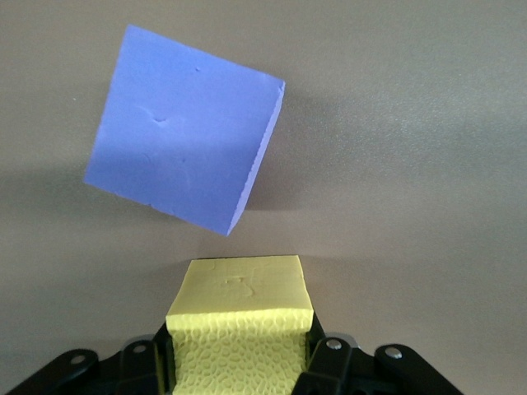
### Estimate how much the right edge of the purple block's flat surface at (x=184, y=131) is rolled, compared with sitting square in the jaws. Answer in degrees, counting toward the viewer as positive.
1

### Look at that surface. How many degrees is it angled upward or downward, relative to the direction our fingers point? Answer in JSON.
{"direction": "down", "degrees": 1}

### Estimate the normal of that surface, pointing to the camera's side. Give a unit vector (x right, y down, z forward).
(-0.02, 0.14, -0.99)

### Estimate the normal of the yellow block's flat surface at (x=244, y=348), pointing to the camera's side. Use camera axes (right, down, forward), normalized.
(0.06, 0.09, -0.99)

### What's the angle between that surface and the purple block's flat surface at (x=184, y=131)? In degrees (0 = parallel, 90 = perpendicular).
5 deg

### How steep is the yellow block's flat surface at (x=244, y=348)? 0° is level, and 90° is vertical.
5 deg

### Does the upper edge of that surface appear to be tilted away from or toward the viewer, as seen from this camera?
toward

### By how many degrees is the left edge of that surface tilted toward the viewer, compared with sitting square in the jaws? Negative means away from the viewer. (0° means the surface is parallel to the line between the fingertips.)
3

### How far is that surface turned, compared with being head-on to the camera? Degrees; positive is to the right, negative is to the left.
0

